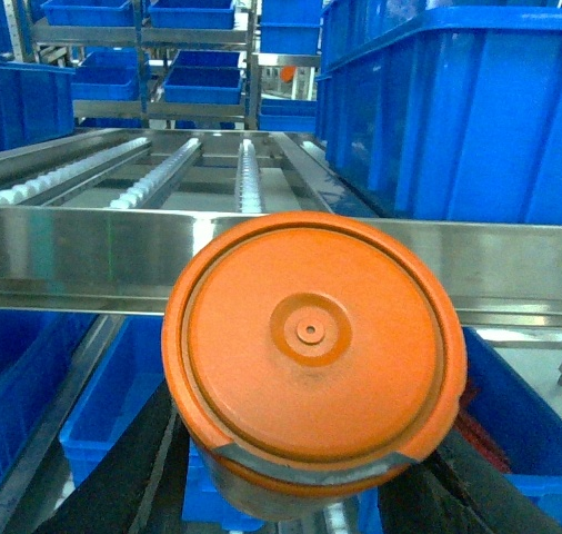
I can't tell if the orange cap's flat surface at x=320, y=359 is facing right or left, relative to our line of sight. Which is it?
right
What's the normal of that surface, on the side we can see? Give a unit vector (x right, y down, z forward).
[0.11, -0.27, -0.96]
